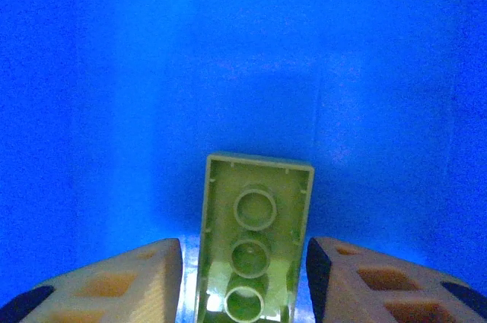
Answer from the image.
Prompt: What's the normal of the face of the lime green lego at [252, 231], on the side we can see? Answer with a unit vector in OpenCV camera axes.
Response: x=-0.15, y=0.20, z=-0.97

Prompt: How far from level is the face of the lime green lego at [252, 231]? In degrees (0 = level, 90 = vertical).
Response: 3°.

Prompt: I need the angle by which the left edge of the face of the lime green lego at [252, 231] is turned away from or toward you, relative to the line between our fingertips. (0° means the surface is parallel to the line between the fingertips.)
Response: 9° away from me.

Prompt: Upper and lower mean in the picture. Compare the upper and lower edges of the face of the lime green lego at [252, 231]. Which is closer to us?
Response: The upper edge.

